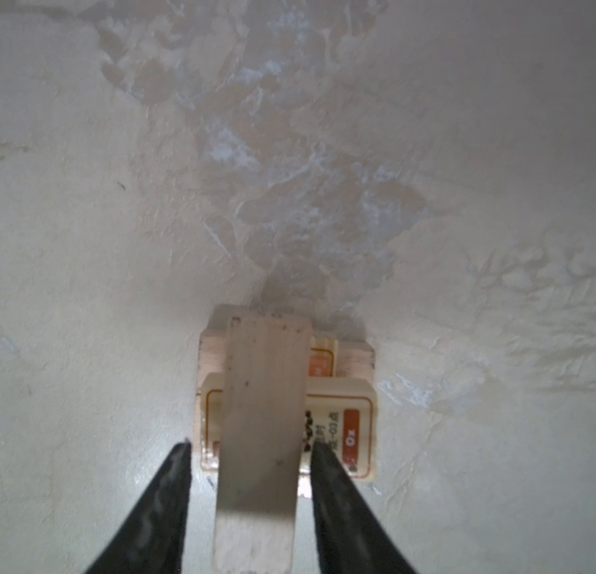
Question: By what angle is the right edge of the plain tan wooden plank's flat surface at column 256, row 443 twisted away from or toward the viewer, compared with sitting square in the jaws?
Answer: toward the viewer by 5°

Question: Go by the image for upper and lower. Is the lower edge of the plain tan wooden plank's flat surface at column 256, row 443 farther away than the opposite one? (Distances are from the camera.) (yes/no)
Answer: yes

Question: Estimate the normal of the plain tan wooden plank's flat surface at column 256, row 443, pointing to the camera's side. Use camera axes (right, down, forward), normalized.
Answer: x=0.07, y=0.08, z=-0.99

